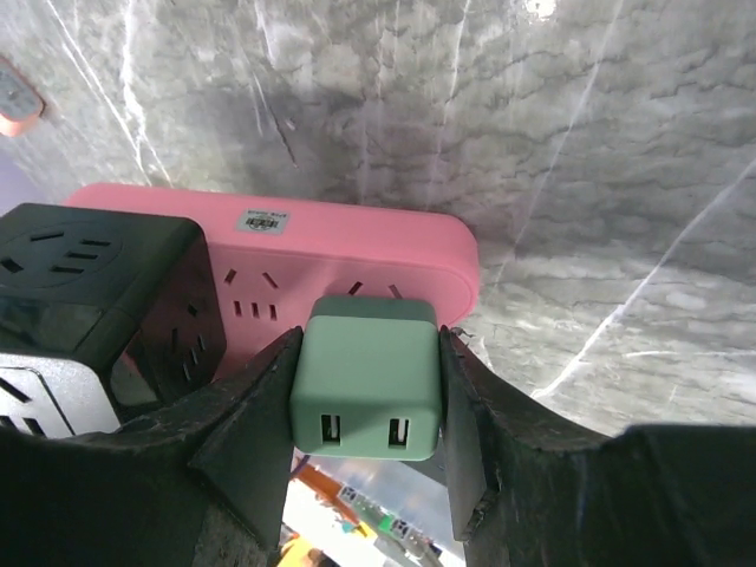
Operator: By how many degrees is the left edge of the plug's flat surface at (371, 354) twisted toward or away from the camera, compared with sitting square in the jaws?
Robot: toward the camera by 2°
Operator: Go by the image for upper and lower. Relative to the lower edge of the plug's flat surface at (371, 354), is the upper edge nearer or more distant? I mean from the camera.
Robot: more distant
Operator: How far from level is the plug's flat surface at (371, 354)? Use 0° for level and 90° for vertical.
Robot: 78°
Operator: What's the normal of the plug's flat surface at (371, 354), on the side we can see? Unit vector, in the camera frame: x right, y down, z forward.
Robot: [0.01, -0.75, -0.66]
